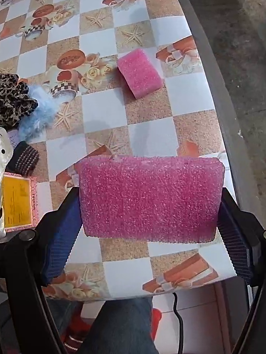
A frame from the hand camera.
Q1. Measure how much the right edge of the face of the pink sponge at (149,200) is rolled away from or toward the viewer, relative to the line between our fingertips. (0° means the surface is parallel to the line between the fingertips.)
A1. 6 degrees toward.

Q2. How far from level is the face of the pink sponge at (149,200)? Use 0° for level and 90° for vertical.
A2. 20 degrees.

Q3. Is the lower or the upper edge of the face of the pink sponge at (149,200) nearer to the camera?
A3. Upper.

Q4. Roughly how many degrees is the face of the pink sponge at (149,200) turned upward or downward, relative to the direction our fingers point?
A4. 9 degrees up.

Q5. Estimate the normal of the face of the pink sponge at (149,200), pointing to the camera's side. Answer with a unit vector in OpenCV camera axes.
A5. [-0.17, 0.30, -0.94]

